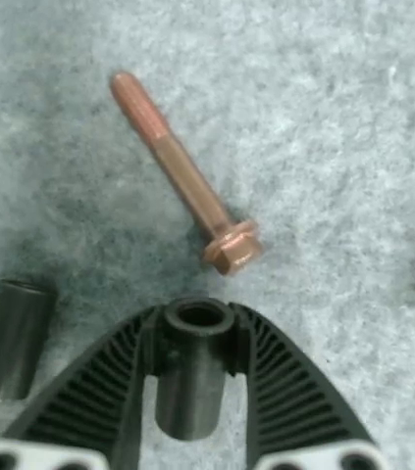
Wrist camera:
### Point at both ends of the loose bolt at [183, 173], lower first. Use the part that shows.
[244, 265] and [116, 72]

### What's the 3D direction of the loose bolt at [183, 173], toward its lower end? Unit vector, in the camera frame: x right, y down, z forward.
(0.53, 0.81, -0.23)

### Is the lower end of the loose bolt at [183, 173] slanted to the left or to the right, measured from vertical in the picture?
right

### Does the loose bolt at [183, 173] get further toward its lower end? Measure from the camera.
no

